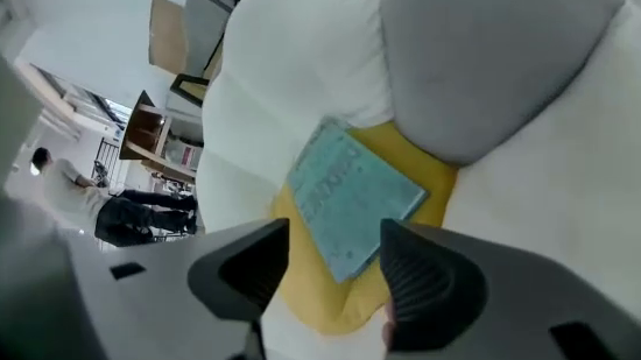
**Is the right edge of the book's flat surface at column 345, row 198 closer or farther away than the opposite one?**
closer

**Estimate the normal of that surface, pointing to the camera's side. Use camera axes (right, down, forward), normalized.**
x=-0.74, y=-0.20, z=-0.64

